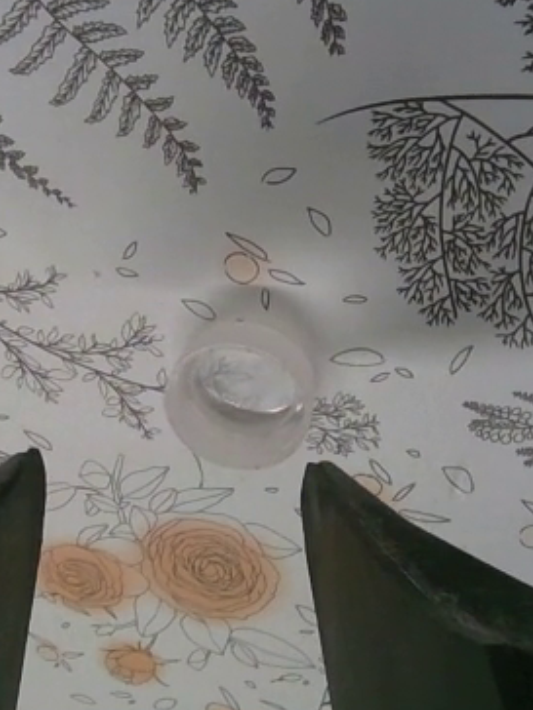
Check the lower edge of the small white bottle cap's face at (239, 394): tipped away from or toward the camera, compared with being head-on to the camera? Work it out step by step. Normal (right, down, forward): x=-0.18, y=0.47, z=-0.87
Result: away
